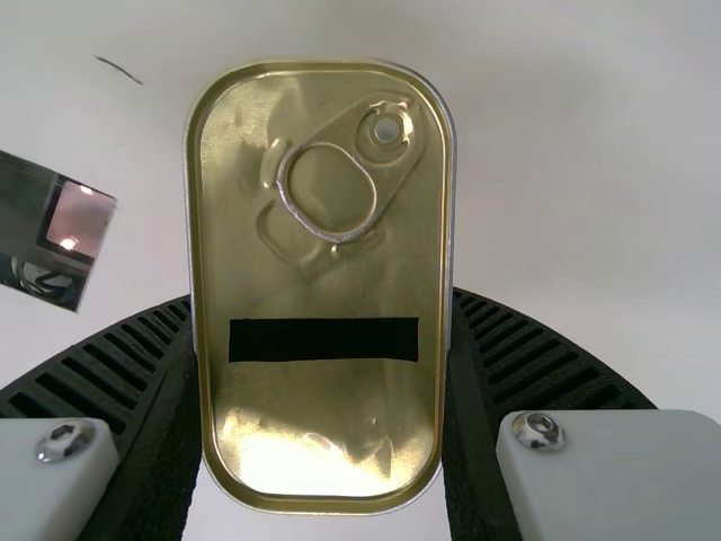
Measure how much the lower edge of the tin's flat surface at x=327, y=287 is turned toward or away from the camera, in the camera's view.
8 degrees away
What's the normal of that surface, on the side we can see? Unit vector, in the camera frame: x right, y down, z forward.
[-0.03, 0.10, -0.99]
